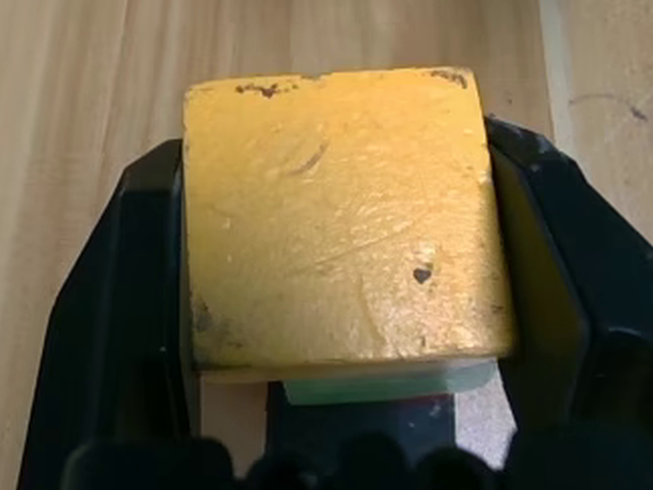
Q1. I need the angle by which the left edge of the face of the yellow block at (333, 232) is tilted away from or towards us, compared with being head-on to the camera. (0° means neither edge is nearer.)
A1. 2° towards

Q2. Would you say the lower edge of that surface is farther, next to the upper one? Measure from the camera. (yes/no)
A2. No

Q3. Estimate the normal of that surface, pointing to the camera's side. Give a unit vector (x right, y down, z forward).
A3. [0.03, -0.25, -0.97]

